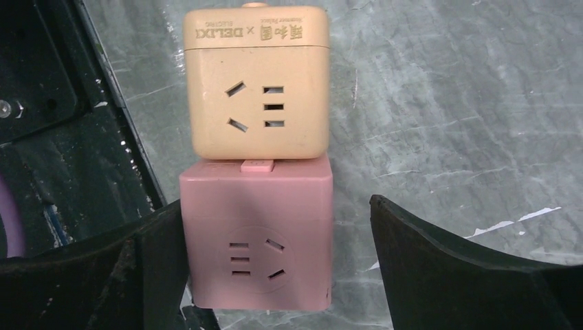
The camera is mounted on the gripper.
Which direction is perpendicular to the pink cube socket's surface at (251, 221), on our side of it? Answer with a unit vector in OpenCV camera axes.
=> (-0.04, 0.19, -0.98)
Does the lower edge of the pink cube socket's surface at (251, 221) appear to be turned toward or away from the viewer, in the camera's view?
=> Away
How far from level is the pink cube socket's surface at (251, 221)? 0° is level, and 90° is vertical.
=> 4 deg
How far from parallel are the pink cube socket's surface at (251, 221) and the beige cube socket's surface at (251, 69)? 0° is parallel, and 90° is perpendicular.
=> 2 deg
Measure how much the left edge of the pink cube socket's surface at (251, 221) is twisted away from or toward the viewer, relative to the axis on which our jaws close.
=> 1 deg away
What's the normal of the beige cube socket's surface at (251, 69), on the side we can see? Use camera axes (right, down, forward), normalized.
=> (-0.04, 0.22, -0.97)
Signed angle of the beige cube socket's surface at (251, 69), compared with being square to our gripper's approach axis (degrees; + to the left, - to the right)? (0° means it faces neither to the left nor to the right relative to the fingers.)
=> 1
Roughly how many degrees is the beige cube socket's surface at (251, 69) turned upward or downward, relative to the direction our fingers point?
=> 37 deg up
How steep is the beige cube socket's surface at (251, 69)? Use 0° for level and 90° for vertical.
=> 6 deg
